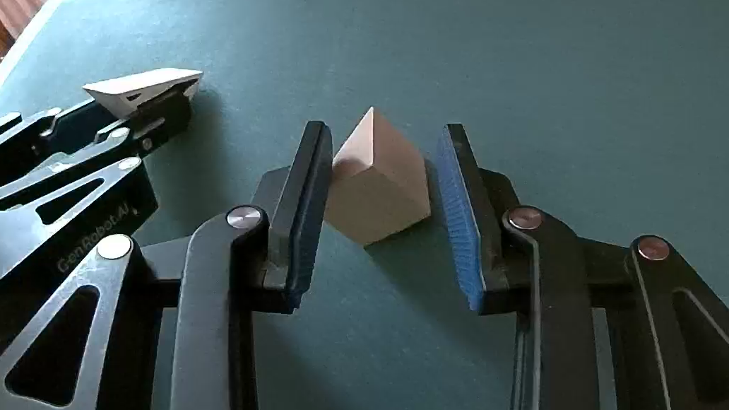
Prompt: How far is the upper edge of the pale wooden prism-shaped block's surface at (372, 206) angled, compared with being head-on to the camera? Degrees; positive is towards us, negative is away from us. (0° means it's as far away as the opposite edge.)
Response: 47

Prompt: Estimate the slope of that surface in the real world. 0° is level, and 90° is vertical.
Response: 71°

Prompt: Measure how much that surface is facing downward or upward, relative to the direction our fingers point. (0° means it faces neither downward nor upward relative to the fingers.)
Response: 8° down

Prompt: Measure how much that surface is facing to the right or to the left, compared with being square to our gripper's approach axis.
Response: 6° right

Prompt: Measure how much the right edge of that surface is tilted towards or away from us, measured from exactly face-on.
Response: 7° away

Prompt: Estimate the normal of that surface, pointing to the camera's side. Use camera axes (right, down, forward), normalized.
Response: x=0.06, y=0.73, z=-0.68

